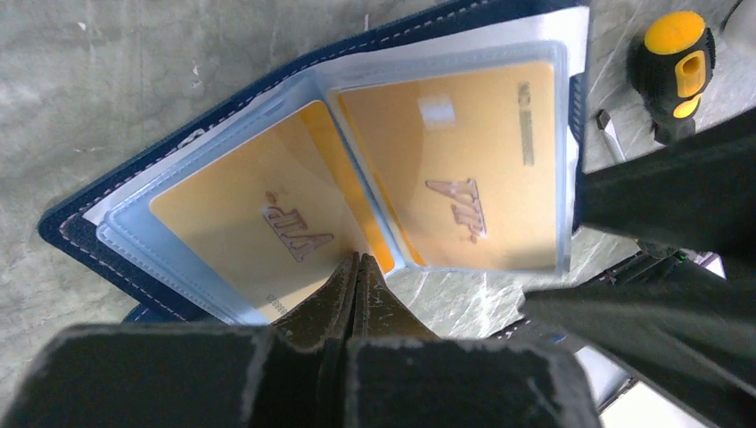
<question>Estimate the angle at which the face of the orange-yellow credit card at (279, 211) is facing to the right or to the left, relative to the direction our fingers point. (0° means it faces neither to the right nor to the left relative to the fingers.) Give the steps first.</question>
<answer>Normal (right, down, forward): [0.55, 0.46, -0.70]
Fingers: [0.01, -0.77, 0.64]
Result: right by 35°</answer>
